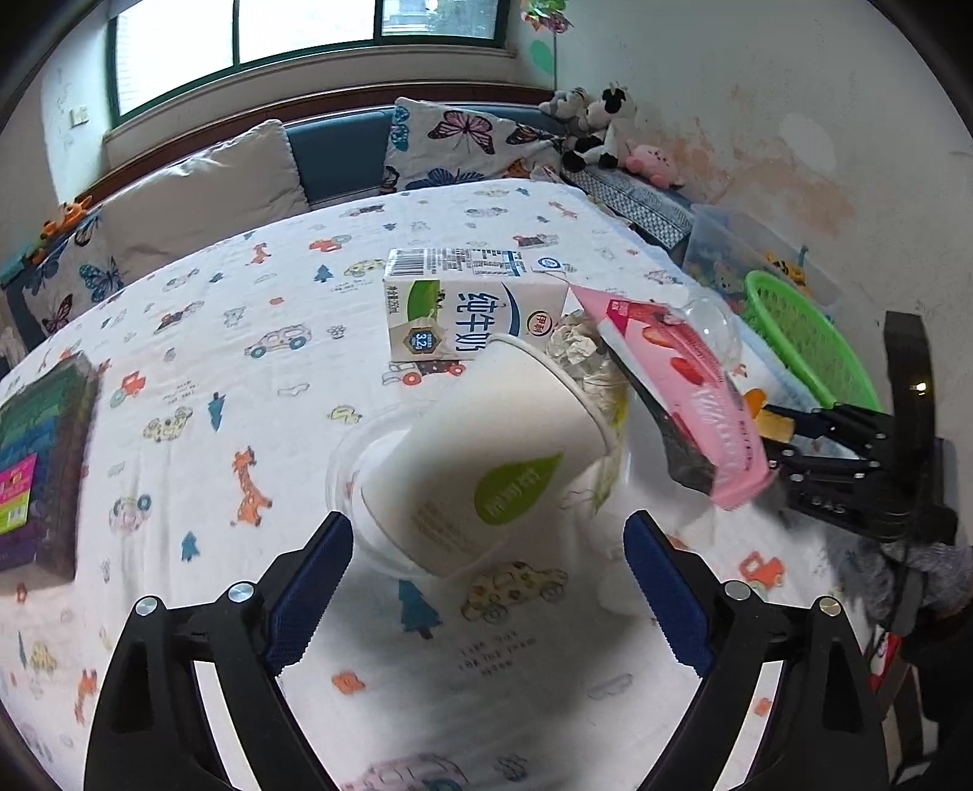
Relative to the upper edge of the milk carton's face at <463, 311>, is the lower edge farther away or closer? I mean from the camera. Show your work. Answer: Normal (right, down, forward): [0.13, 0.76, -0.63]
Result: Farther away.
